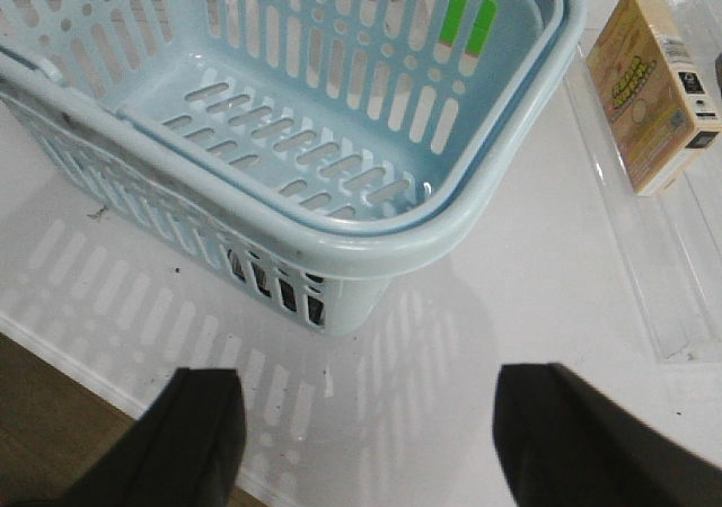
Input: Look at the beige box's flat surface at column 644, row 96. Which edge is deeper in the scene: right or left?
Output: The left edge
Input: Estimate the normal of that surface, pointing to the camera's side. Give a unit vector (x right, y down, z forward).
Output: [-0.99, 0.01, -0.13]
